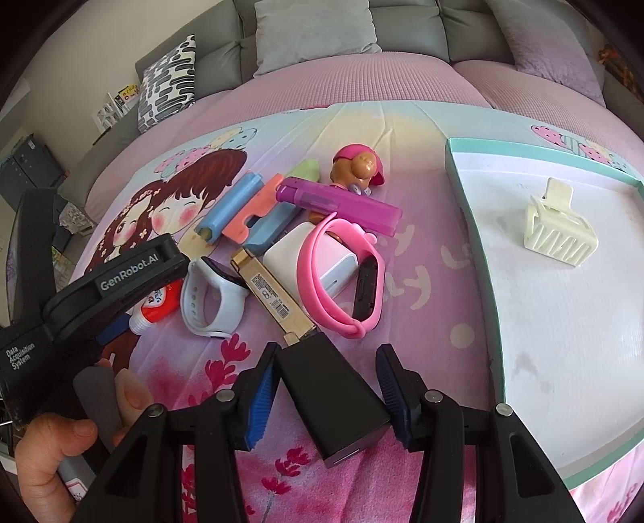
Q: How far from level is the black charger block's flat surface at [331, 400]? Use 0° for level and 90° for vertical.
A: 28 deg
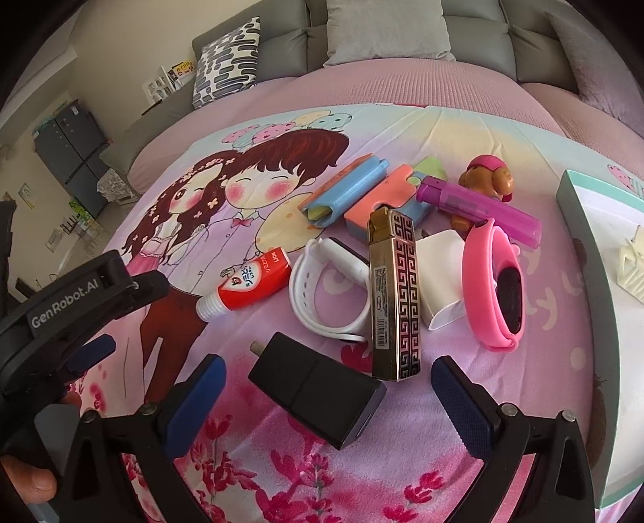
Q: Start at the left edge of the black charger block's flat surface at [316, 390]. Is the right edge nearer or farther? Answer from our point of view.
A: Nearer
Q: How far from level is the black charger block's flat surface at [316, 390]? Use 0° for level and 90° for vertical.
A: 6 deg
